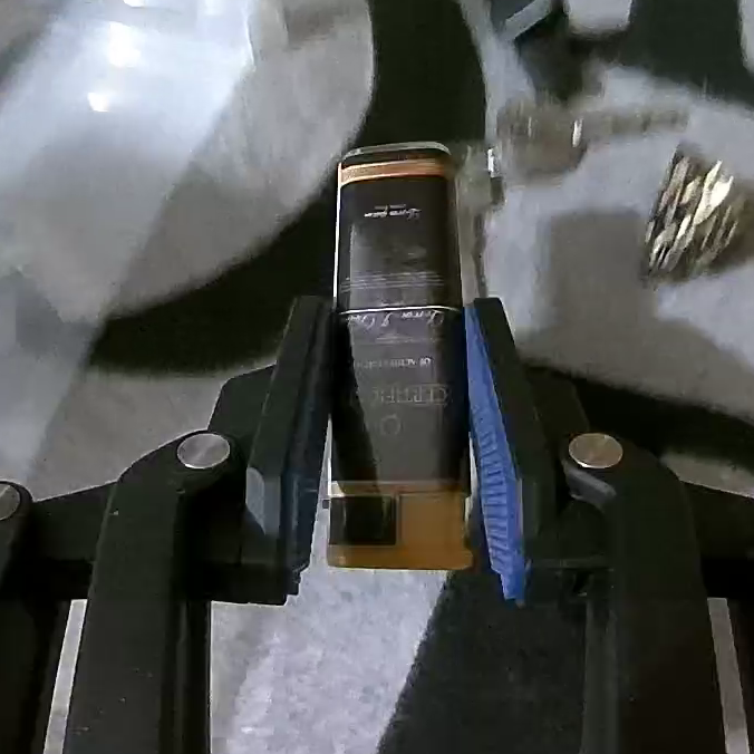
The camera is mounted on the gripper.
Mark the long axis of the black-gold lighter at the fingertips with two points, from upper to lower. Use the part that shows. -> (398,144) and (398,570)
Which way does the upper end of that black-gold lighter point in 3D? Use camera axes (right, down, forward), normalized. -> x=0.01, y=-0.97, z=0.24
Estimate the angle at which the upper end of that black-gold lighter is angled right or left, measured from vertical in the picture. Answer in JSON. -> {"direction": "none", "degrees": 0}
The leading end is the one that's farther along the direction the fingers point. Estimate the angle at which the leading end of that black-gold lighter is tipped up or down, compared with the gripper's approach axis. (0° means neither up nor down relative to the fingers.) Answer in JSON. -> {"direction": "up", "degrees": 43}
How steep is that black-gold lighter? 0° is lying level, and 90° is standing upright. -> 4 deg
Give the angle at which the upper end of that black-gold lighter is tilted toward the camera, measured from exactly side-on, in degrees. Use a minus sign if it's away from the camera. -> -17
